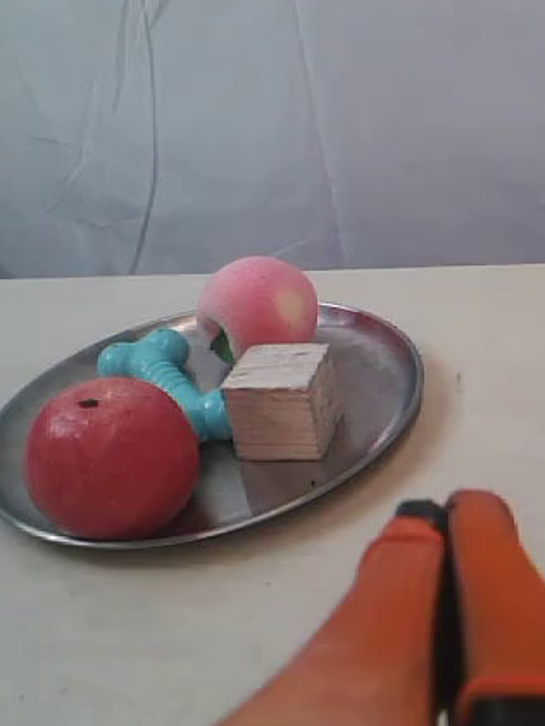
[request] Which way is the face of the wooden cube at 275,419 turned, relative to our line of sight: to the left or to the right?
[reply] Left.
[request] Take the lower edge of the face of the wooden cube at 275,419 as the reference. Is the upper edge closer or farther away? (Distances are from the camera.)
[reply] Closer.
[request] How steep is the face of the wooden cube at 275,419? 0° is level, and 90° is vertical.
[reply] 90 degrees.
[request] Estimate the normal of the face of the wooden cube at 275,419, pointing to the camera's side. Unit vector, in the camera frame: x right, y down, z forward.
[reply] [-0.32, 0.51, -0.80]
